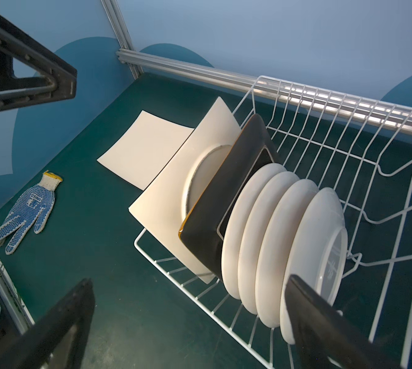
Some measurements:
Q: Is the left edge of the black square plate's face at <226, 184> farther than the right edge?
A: no
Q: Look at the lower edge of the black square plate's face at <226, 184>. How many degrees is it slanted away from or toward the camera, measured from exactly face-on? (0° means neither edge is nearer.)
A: toward by 4°
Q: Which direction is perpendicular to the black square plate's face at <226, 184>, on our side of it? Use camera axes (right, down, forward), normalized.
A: x=0.47, y=-0.05, z=-0.88
